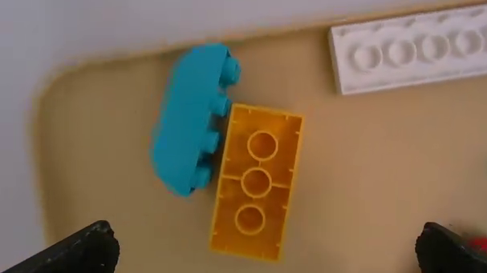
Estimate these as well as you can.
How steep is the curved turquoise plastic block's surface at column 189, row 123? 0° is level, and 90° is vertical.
1 degree
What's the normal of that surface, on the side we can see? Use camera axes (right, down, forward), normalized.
(-0.07, 0.01, -1.00)
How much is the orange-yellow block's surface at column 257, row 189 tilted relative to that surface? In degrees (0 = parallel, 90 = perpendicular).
1 degree
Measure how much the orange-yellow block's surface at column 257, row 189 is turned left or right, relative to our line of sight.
left by 2 degrees
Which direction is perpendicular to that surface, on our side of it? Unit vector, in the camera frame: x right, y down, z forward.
(-0.09, 0.00, -1.00)
